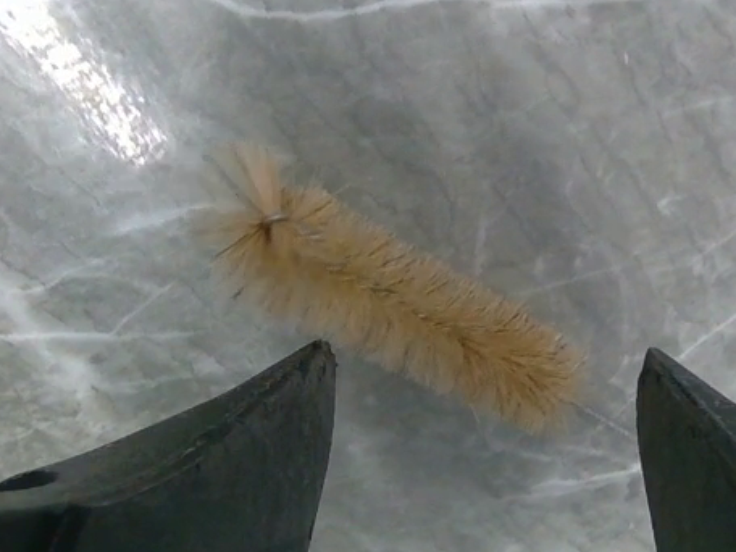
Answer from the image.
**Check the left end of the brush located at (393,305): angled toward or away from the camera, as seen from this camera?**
toward

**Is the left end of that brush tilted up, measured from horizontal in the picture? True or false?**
true

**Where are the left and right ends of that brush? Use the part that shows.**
(195,205) and (576,398)

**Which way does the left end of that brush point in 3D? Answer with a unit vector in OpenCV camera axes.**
(-0.86, -0.45, -0.24)

